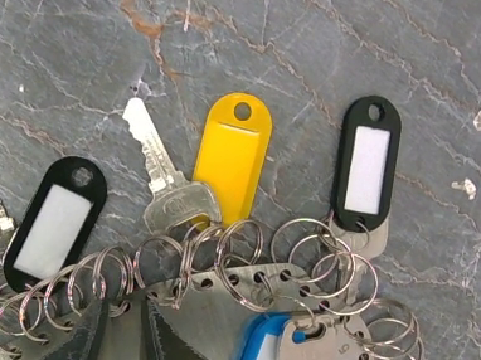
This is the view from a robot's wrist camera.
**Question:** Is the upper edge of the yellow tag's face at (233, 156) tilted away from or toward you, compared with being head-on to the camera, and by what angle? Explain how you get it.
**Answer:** Normal (right, down, forward): (0.24, -0.05, -0.97)
Result: 6 deg away from me

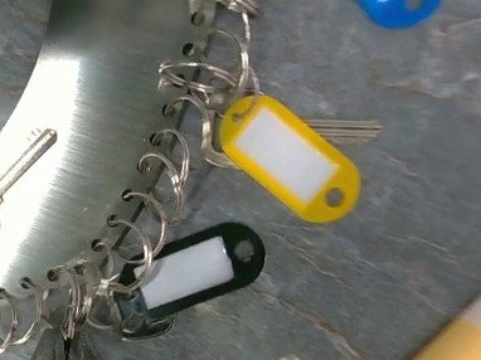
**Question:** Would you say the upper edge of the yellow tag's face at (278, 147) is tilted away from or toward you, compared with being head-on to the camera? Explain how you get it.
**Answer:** Normal (right, down, forward): (0.21, -0.08, -0.97)
Result: away from me

